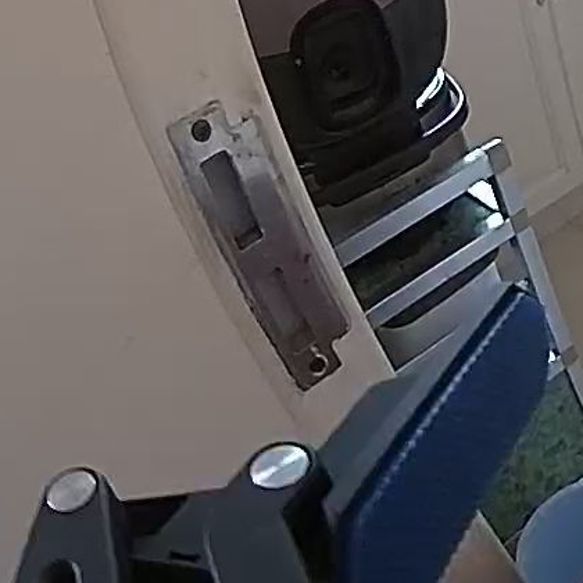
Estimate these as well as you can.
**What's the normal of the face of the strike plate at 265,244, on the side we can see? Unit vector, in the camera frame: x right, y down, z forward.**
x=0.53, y=0.25, z=-0.81

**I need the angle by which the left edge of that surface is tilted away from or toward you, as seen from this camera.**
toward me by 31 deg

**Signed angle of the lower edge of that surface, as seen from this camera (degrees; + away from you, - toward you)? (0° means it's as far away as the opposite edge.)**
15

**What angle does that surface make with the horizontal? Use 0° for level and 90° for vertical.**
89 deg

